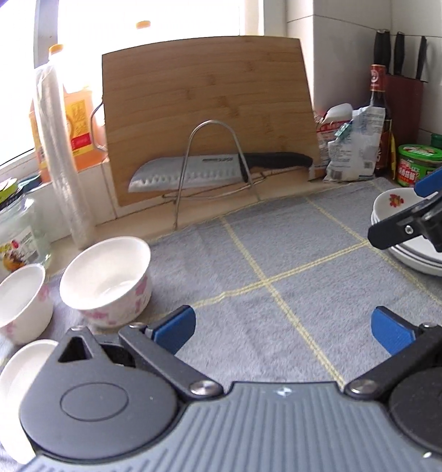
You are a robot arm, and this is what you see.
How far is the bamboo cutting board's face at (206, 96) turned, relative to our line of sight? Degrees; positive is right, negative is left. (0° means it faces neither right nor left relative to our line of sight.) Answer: 11
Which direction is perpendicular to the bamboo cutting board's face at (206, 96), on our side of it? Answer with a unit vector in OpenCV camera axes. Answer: x=0.24, y=0.18, z=-0.95
